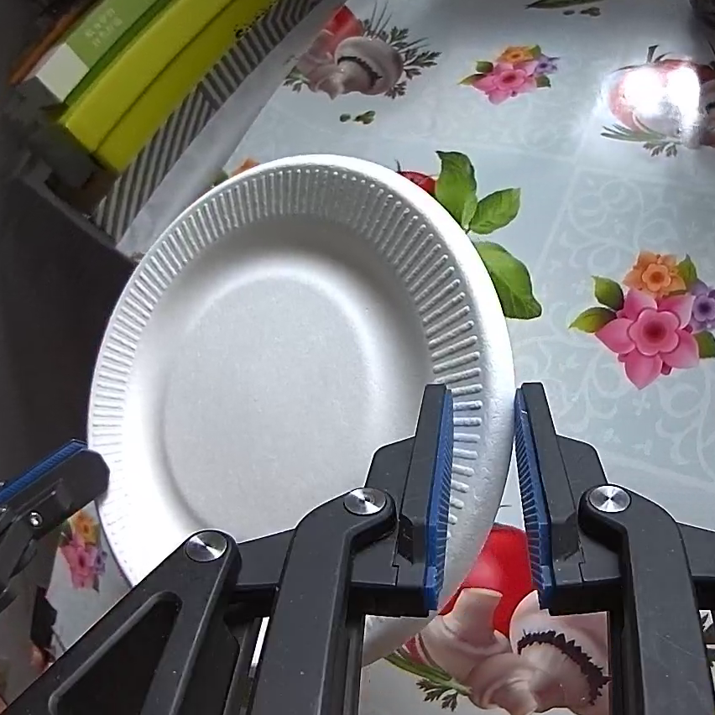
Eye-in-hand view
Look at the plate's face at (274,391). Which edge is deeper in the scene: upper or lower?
Upper.
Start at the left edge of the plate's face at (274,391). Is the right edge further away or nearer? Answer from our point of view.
Nearer.
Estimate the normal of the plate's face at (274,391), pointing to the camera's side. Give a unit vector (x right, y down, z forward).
x=-0.48, y=-0.27, z=-0.84
